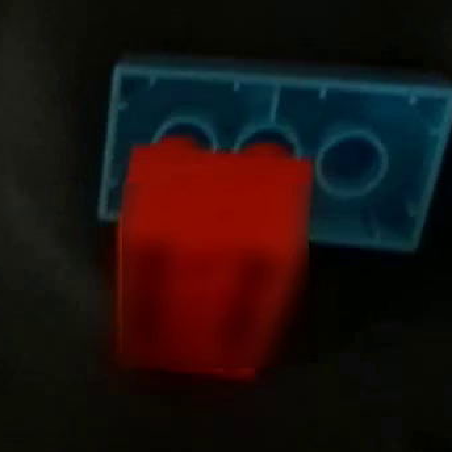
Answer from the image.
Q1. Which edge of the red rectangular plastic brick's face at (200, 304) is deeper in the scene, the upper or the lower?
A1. the lower edge

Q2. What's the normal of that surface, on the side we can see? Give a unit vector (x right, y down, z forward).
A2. x=-0.06, y=0.83, z=-0.56

